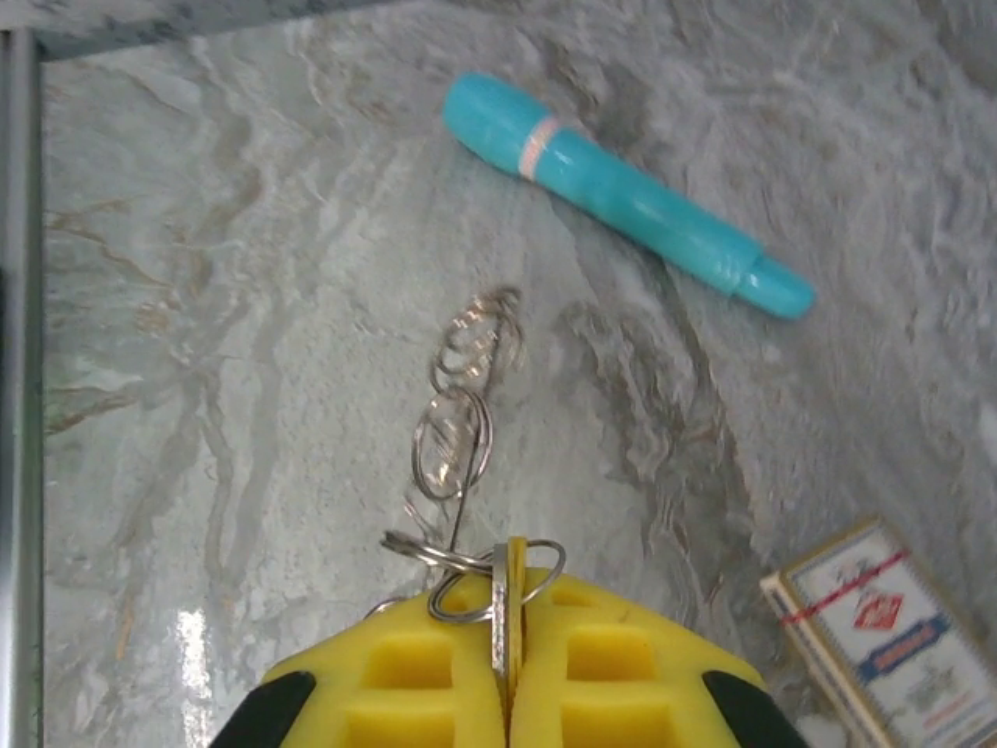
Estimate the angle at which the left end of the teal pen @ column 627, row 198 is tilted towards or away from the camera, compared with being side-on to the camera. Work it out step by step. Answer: Ends: left column 450, row 90; right column 806, row 309
Axis, right to left (right, down, forward): [-0.80, -0.57, 0.20]
Result: away by 12 degrees
